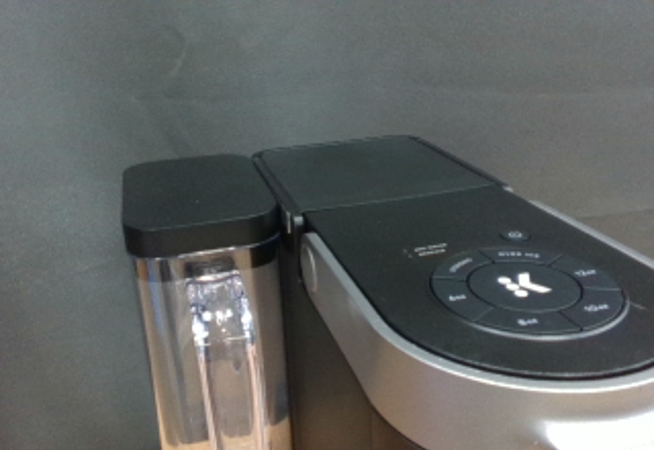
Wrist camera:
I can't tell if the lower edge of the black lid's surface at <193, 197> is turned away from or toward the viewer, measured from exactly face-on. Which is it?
toward the viewer

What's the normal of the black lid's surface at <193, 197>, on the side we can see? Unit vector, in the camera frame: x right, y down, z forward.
(-0.04, -0.92, -0.38)

